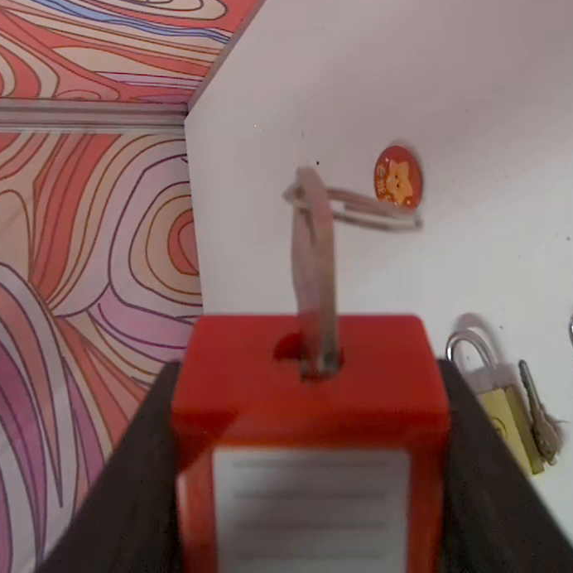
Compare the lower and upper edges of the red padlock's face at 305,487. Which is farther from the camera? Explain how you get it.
Normal (right, down, forward): (-0.02, 0.48, -0.88)
Result: Lower
